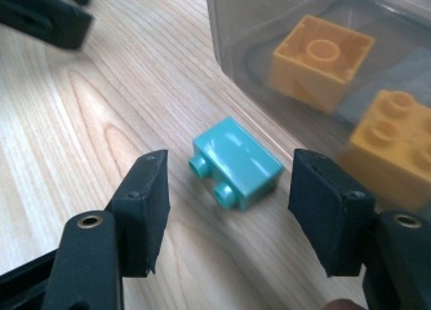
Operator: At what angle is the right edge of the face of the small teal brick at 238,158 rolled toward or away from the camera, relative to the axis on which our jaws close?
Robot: Toward the camera by 4 deg
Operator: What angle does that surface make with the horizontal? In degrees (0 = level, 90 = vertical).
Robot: 1 deg
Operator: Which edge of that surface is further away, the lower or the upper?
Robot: The upper edge
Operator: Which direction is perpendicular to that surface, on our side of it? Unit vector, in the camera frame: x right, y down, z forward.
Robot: x=-0.04, y=-0.52, z=-0.85
